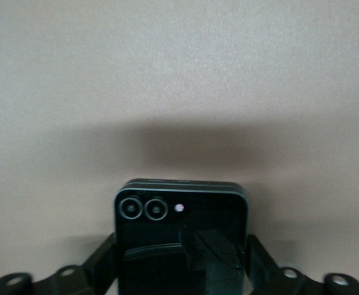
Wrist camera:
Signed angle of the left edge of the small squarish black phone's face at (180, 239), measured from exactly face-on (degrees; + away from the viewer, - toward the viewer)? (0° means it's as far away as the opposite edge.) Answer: 6
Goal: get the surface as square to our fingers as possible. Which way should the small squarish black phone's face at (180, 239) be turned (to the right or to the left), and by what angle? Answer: turn it right by 1°
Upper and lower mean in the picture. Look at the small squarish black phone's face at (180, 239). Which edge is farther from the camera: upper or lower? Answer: lower
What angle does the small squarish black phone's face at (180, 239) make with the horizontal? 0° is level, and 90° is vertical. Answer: 3°
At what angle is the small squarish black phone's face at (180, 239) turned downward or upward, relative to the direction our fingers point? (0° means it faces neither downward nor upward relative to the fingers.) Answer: down by 4°
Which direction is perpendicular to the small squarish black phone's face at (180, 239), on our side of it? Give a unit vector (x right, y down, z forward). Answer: [-0.11, 0.14, -0.98]
